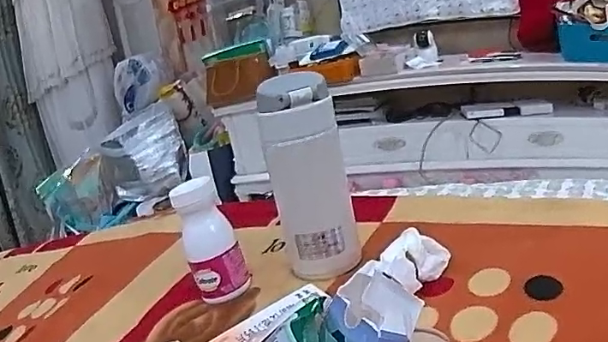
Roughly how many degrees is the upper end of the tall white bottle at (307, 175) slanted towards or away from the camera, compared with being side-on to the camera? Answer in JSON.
{"direction": "towards", "degrees": 16}

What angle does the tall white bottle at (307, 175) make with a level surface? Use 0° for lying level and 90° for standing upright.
90 degrees.

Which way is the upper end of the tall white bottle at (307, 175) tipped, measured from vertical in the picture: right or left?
Left.

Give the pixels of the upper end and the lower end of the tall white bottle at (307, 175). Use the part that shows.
(285, 74) and (331, 277)

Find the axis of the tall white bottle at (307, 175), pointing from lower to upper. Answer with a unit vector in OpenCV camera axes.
(-0.23, -0.94, -0.26)

